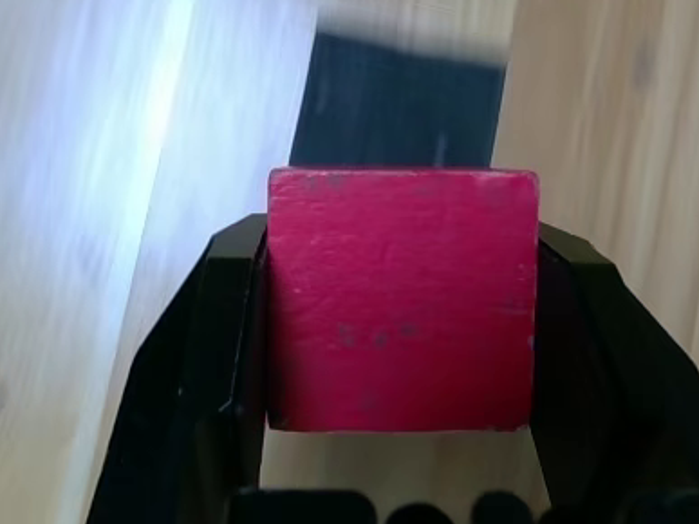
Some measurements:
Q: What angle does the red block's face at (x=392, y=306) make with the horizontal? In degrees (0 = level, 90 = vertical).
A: 8 degrees
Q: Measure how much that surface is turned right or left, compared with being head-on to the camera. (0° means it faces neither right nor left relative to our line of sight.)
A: 4 degrees right
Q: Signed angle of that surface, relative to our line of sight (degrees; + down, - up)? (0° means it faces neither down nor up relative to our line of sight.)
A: 8
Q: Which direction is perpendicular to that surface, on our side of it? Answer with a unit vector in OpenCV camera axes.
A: x=0.00, y=0.08, z=-1.00
